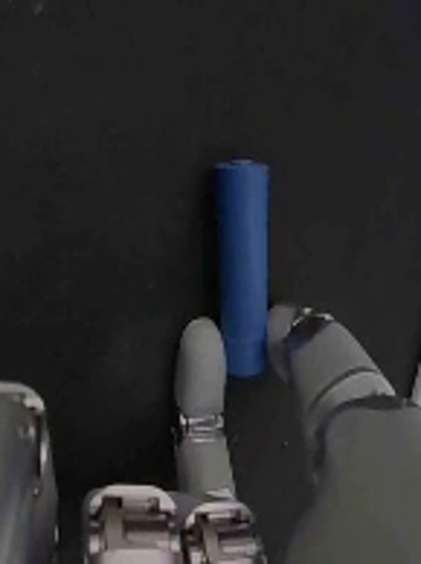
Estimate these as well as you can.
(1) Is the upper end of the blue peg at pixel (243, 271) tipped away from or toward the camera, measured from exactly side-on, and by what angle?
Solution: 25° toward
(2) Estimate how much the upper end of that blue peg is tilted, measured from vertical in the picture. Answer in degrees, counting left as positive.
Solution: 0
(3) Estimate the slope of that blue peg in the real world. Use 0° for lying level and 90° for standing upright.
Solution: 4°
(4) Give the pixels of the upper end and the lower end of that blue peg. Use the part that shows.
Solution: (243, 160) and (244, 379)
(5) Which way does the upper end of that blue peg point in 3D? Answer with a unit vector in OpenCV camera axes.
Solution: [-0.06, -0.91, -0.41]
